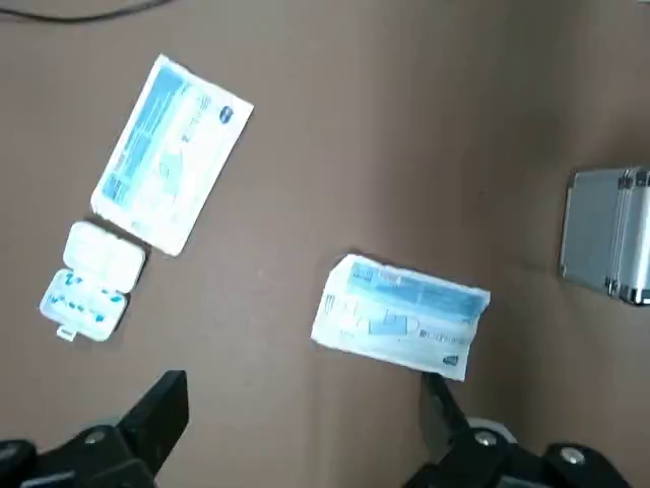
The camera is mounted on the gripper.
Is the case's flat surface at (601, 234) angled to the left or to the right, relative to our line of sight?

Left

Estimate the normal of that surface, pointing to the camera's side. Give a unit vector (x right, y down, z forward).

x=-1.00, y=-0.03, z=0.01

